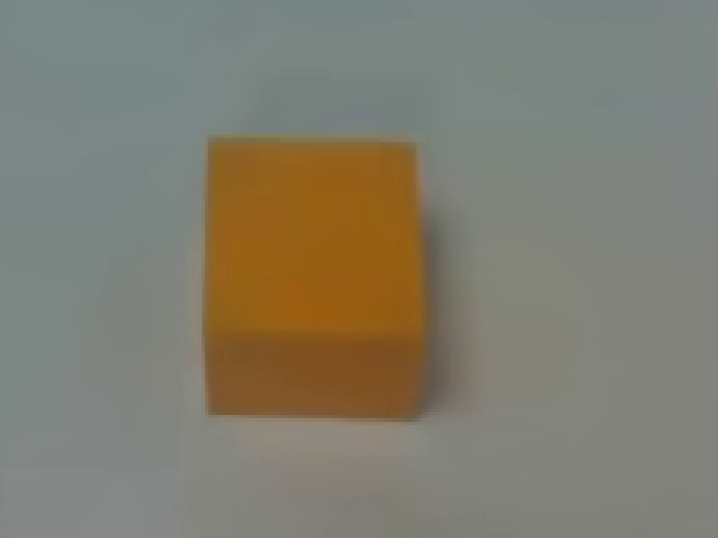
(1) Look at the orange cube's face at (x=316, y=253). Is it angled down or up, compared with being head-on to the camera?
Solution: Up
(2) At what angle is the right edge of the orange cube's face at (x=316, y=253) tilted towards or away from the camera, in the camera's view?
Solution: 2° away from the camera
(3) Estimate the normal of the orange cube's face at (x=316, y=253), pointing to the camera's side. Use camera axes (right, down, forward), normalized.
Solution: x=0.05, y=-0.44, z=-0.90
